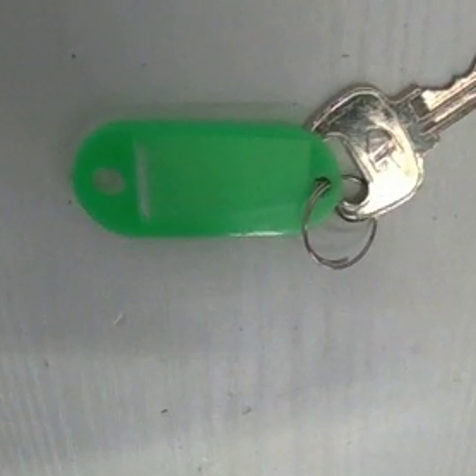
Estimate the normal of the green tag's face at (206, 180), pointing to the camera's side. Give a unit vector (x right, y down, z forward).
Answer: (0.09, 0.50, -0.86)
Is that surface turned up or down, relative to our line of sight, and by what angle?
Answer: 26 deg down.
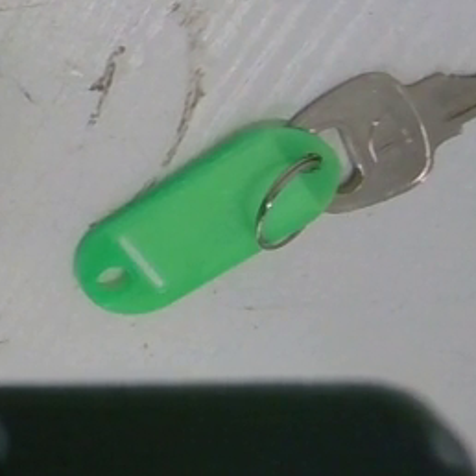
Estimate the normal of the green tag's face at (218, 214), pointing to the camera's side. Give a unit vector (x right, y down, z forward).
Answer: (0.39, 0.49, -0.78)
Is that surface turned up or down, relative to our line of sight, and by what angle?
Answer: 30 deg down.
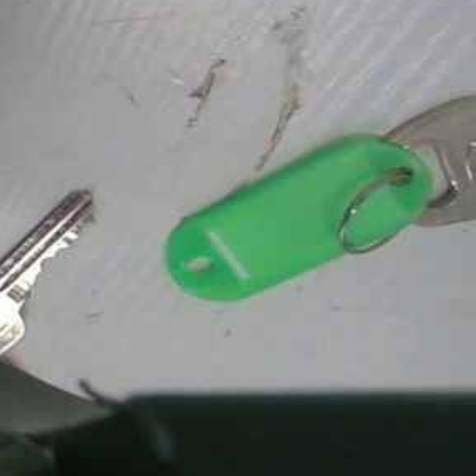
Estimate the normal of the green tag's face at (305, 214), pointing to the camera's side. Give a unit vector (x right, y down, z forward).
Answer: (0.23, 0.48, -0.85)
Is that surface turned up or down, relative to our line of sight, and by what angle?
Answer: 28 deg down.
